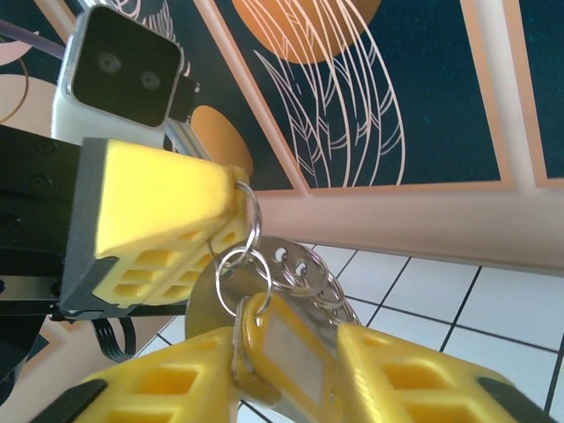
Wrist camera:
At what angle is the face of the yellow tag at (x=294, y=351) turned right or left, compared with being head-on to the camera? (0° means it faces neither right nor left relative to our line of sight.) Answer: right by 40°
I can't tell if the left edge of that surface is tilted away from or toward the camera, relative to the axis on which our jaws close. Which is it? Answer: toward
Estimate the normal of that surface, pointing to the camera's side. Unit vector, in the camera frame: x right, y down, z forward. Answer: x=0.62, y=-0.32, z=-0.72
